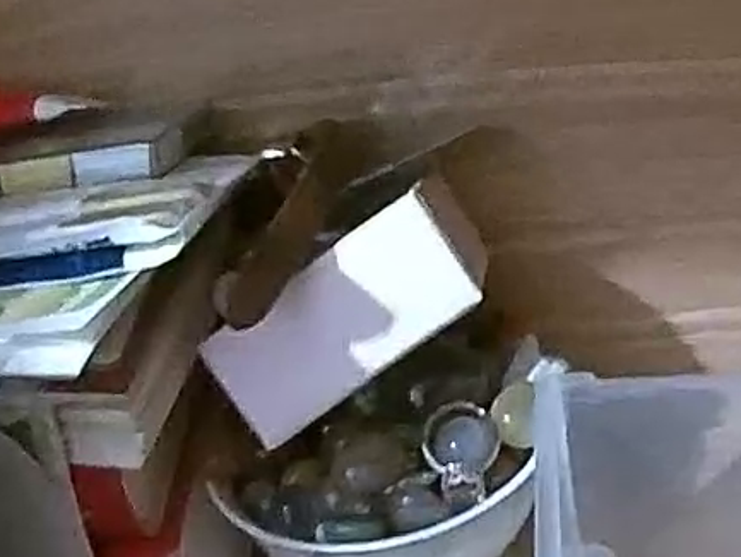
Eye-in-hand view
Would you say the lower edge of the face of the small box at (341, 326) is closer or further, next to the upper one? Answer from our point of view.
further
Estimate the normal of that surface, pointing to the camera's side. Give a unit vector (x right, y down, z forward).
x=-0.09, y=0.23, z=-0.97
